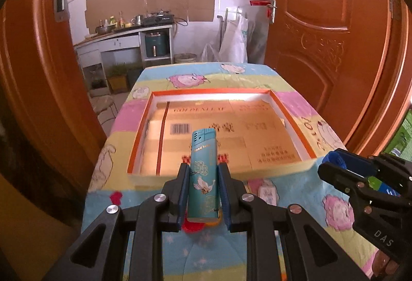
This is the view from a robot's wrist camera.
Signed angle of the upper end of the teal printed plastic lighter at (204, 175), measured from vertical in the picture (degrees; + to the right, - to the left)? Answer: 1
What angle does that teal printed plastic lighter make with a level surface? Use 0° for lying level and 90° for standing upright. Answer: 9 deg
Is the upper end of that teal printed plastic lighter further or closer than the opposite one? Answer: Further
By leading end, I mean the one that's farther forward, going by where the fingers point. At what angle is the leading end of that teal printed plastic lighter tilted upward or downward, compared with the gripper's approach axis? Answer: Upward by 37 deg
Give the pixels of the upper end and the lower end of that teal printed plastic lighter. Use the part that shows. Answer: (204, 128) and (203, 222)
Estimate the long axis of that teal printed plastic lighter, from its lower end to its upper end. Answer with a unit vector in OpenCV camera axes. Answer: [0.01, -0.84, 0.54]
